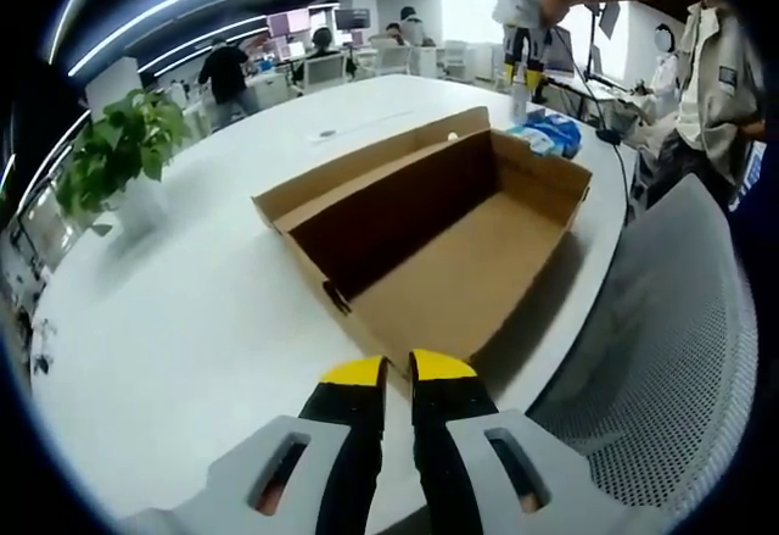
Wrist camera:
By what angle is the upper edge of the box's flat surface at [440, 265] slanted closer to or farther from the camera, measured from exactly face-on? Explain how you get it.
Normal (right, down, forward): x=-0.07, y=-0.60, z=-0.79
Result: 38° farther from the camera.
